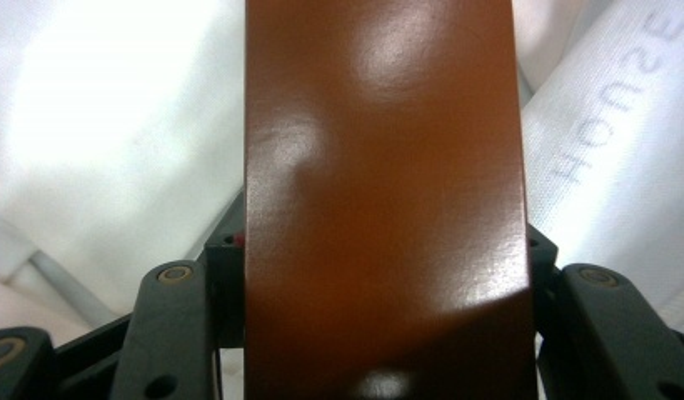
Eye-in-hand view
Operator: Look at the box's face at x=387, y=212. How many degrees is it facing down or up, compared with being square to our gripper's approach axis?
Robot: Up by 24 deg.
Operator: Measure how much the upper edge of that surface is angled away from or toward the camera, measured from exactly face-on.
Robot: Away from the camera by 4 deg.
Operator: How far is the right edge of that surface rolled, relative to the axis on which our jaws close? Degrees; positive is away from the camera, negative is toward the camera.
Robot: -1
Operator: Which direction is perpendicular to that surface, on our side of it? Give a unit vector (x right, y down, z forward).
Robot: (0.02, -0.11, -0.99)
